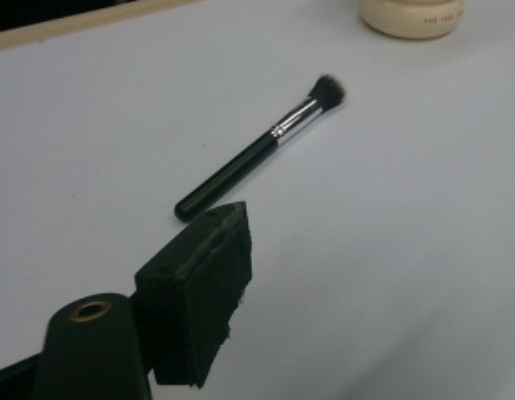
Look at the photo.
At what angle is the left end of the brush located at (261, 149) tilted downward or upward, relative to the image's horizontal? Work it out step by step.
Ends: left (178, 218); right (340, 84)
Result: Downward by 40°
